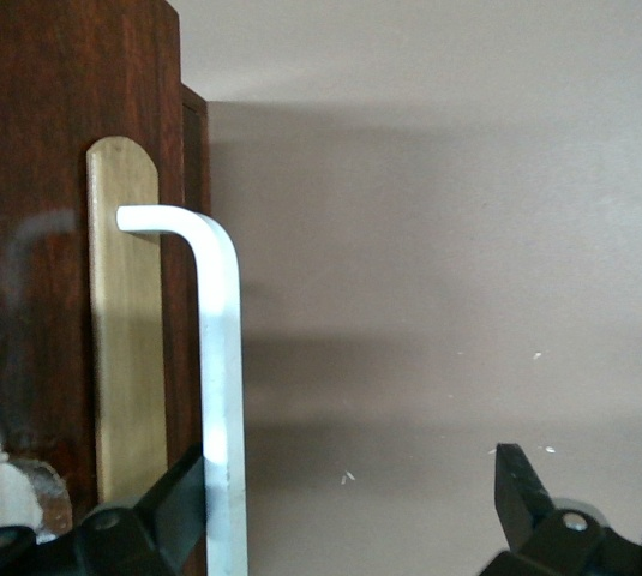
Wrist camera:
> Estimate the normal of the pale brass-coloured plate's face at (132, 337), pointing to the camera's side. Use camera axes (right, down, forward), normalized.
x=0.89, y=-0.06, z=-0.45
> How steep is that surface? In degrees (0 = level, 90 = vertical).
80 degrees.
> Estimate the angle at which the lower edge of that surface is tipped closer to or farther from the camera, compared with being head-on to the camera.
1 degree closer.
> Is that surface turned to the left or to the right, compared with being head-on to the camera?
Right.
